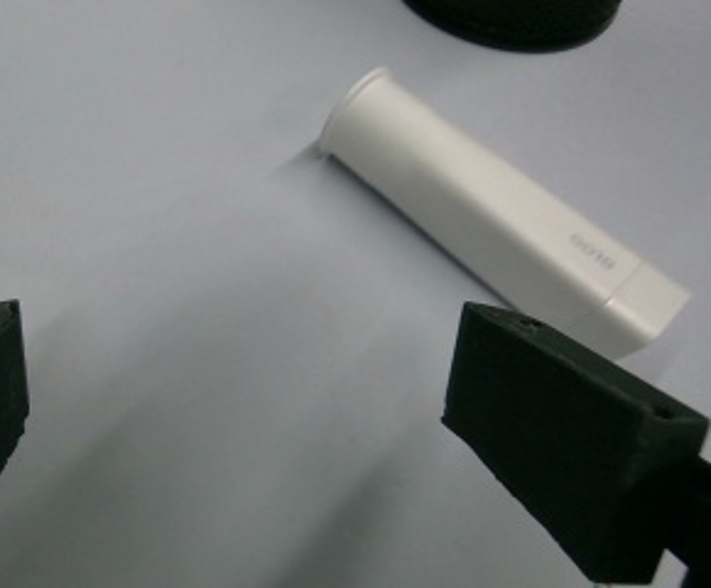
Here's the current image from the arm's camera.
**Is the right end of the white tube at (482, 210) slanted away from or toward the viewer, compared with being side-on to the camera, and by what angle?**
Toward by 1 deg

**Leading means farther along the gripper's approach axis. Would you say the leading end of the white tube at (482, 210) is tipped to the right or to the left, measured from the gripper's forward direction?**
Left

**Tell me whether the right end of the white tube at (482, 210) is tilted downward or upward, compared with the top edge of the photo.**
Down

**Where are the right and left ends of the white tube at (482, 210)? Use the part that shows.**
(649, 341) and (342, 100)

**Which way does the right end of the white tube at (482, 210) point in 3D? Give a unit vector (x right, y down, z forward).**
(0.72, 0.69, -0.07)

